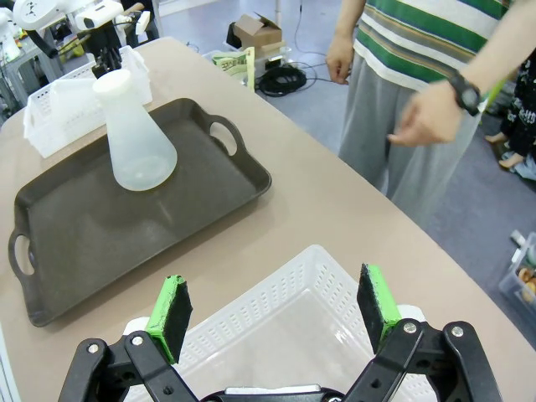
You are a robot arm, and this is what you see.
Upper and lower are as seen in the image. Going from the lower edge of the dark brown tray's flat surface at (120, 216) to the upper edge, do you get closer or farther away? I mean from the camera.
Farther away
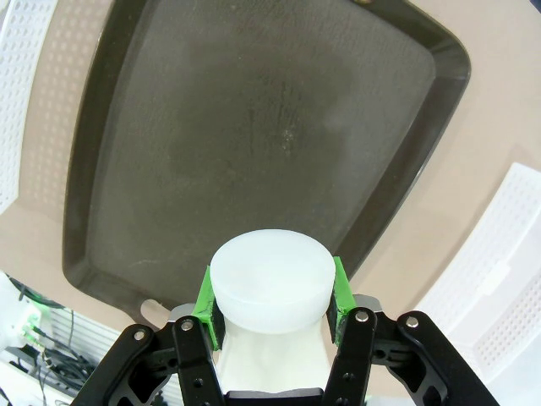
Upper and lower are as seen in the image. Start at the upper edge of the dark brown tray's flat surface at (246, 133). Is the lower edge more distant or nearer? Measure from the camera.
More distant
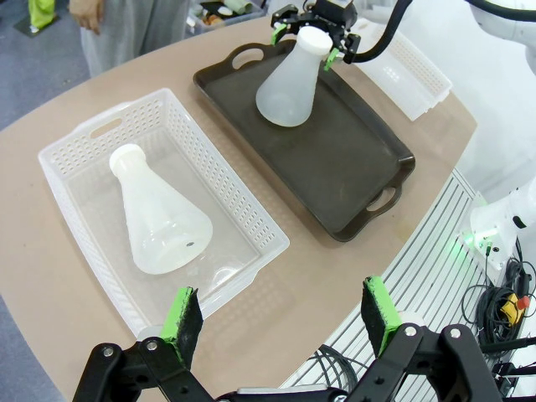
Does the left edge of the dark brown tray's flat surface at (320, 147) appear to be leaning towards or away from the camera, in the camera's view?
Towards the camera
